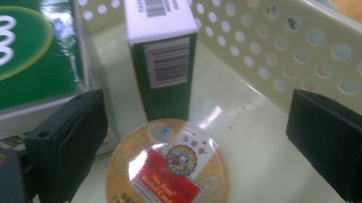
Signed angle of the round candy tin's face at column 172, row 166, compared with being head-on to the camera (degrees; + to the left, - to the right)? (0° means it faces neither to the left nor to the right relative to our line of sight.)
-3
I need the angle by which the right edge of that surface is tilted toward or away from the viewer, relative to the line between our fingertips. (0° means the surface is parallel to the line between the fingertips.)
3 degrees away
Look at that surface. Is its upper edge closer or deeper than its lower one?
deeper
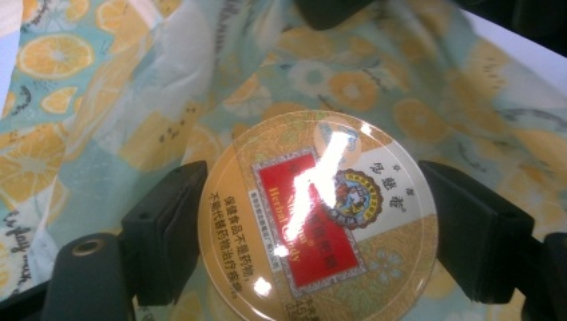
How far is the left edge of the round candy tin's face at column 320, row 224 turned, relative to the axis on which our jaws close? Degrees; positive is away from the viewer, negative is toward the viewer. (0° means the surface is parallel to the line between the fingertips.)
2
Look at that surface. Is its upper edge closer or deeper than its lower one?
deeper
